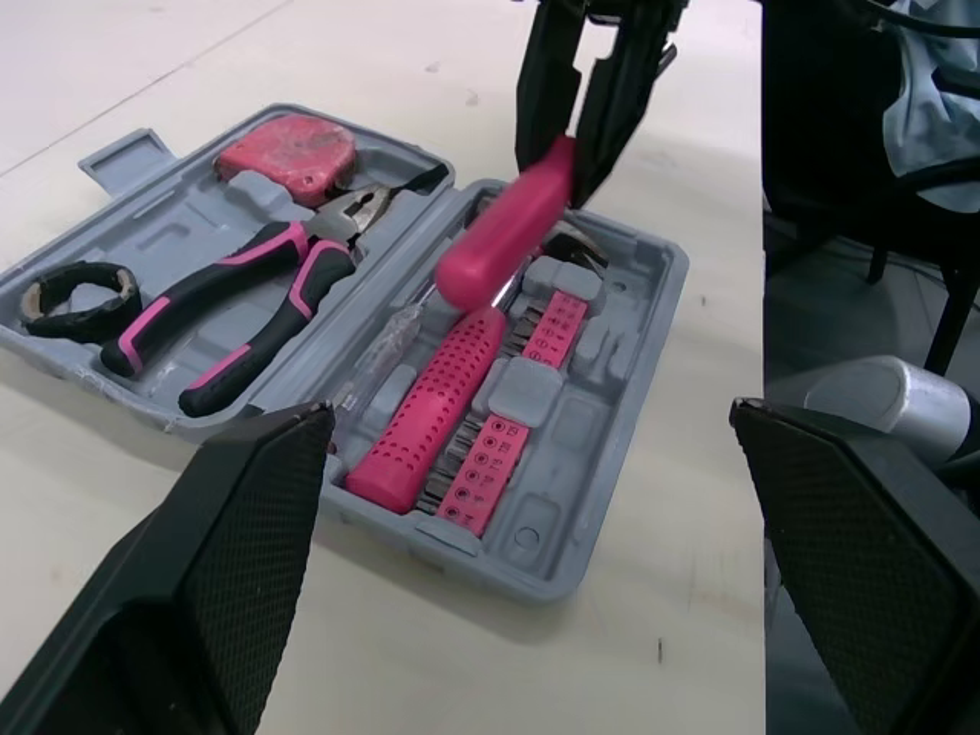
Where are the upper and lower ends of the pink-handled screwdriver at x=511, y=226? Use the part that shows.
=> x=580, y=145 and x=446, y=302
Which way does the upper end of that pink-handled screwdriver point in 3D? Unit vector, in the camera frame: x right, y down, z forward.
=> (0.49, -0.68, 0.54)
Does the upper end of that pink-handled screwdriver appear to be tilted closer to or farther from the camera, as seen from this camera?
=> farther
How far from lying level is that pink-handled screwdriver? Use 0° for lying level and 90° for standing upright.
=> 4 deg
